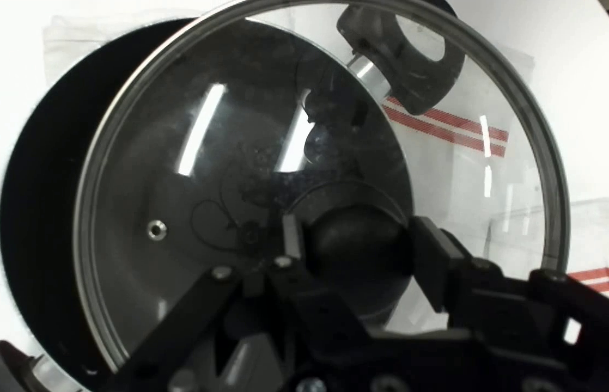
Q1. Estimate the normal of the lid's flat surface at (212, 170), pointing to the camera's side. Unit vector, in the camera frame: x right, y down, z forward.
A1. (0.13, 0.03, -0.99)

